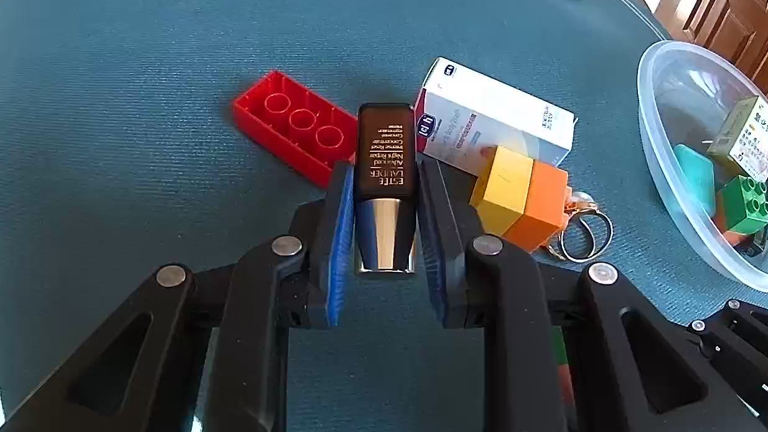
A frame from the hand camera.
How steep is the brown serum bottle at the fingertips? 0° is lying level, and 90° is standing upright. 13°.
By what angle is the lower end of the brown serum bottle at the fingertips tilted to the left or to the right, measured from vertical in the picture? Left by 1°.
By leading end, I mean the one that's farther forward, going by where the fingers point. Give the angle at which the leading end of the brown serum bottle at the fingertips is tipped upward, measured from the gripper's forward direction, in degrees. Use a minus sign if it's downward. 40
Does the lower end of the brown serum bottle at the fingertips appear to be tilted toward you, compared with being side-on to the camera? Yes.
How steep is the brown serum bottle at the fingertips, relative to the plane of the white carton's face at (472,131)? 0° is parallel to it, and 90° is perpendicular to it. 62°.
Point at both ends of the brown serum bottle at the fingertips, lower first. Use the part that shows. (384,277) and (387,103)
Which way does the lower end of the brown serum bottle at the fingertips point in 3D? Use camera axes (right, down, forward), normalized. x=-0.02, y=0.97, z=-0.23
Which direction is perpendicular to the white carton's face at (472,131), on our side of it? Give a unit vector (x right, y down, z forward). x=-0.39, y=0.78, z=-0.48
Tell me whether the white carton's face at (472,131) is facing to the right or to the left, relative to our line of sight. Left.
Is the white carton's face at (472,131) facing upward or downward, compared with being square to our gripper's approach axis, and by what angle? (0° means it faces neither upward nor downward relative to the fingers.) Down by 22°.
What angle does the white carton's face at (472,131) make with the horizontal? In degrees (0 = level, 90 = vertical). 89°.
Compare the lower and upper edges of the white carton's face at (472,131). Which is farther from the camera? Lower.
